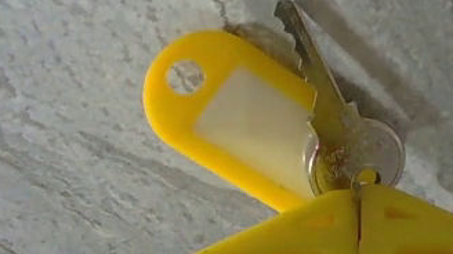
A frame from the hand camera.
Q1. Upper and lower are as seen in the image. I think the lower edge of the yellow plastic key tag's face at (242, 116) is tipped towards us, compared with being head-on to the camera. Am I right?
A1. No.

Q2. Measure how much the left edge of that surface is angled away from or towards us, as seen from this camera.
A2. Away from us by 4°.

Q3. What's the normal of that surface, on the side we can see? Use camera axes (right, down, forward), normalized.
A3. [-0.09, 0.41, -0.91]

